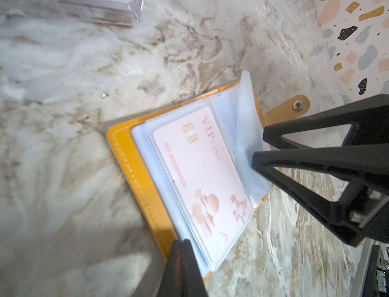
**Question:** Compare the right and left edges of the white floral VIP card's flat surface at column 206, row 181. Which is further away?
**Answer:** the right edge

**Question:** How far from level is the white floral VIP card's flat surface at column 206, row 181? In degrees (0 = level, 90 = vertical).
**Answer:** 1°

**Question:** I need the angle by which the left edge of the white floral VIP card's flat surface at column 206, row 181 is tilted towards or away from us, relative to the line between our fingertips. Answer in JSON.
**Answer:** {"direction": "towards", "degrees": 34}

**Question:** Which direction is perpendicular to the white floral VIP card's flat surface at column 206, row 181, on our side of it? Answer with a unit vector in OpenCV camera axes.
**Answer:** [0.64, -0.21, -0.74]

